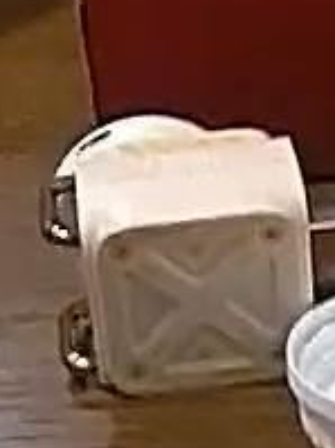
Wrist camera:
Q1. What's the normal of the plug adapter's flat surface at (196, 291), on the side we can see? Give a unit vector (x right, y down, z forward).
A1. x=0.07, y=0.46, z=-0.89

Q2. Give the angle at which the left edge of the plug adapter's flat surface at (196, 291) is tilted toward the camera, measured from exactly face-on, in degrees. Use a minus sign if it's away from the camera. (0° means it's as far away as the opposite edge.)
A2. 5

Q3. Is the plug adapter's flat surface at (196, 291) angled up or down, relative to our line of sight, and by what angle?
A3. 30 degrees down

